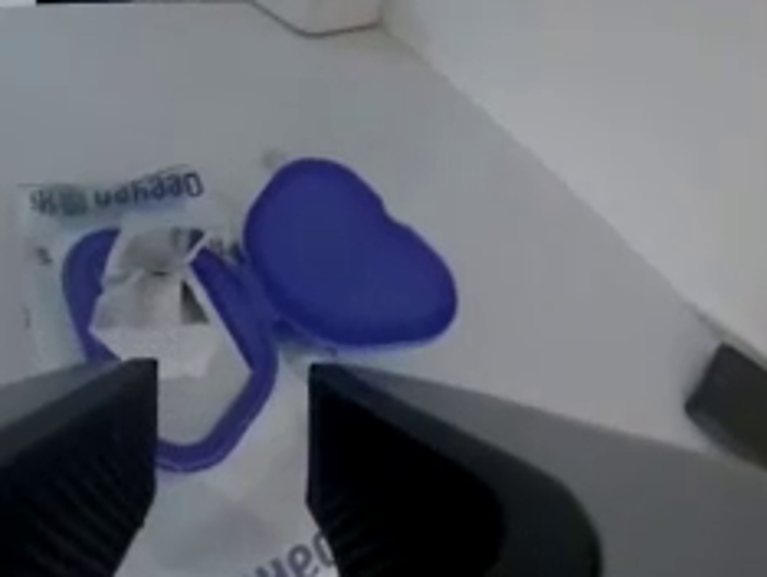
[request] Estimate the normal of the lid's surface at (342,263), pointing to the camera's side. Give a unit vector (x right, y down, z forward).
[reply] (0.14, -0.53, -0.84)
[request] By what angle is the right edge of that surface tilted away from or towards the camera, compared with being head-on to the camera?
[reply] 6° away
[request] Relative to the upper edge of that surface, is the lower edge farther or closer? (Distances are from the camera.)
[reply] closer
